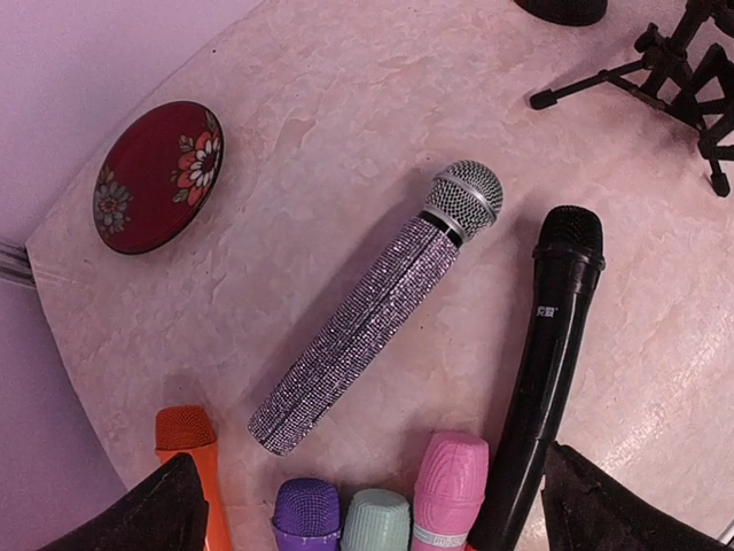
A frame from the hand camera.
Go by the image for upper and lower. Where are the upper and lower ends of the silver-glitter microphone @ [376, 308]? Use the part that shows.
[485, 166] and [265, 447]
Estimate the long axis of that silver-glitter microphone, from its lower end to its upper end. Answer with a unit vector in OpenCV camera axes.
x=0.61, y=-0.79, z=0.01
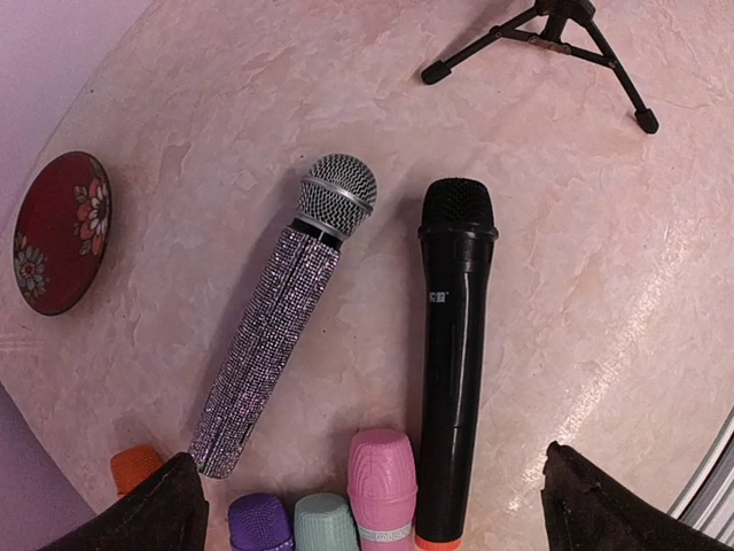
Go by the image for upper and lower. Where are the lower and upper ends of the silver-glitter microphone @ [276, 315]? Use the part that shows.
[203, 474] and [357, 159]
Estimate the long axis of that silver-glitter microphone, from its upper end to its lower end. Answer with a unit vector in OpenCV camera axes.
x=-0.46, y=0.89, z=0.02
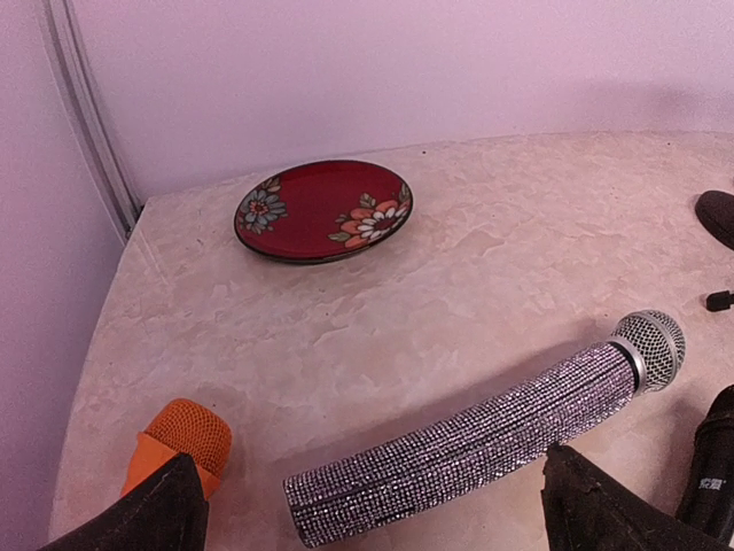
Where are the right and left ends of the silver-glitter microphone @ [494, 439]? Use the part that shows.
[680, 329] and [292, 515]
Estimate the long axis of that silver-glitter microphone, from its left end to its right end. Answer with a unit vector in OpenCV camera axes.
x=0.94, y=-0.31, z=0.15
